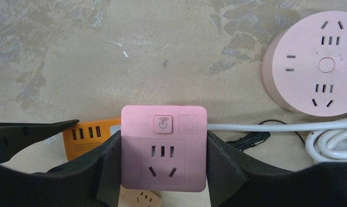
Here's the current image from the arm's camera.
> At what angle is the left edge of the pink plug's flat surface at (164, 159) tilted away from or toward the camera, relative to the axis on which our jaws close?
3 degrees away
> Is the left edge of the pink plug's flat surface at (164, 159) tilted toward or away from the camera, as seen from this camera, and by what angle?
4 degrees away
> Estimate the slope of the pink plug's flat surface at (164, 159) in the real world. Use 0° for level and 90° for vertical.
12 degrees
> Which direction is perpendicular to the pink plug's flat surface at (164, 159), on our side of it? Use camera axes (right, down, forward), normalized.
x=-0.02, y=-0.16, z=-0.99
